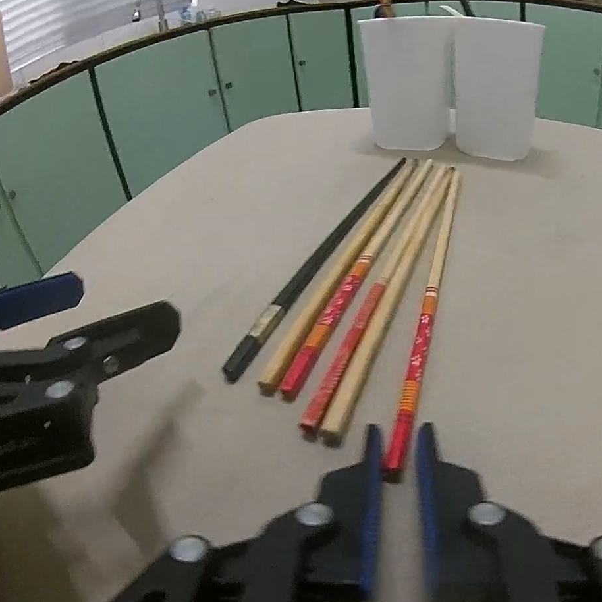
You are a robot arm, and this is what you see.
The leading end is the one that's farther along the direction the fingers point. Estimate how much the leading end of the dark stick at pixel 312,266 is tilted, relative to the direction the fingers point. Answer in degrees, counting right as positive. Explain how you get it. Ends: upper 405,159; lower 226,379
Axis, lower to upper (right, down, forward): x=0.46, y=-0.61, z=0.64
Fingers: x=0.23, y=-0.16, z=0.96
Result: 20
